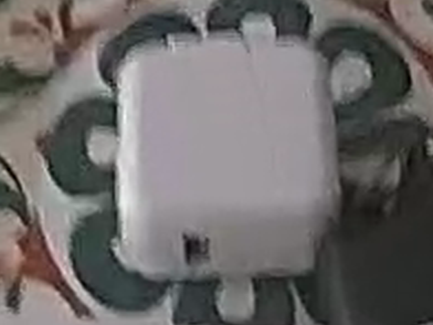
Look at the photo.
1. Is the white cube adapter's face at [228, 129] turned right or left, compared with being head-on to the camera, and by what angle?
2 degrees left
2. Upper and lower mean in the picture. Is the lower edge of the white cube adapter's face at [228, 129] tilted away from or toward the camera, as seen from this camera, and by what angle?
33 degrees toward
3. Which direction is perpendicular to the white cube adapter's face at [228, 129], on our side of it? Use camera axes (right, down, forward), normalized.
(-0.04, -0.53, -0.85)
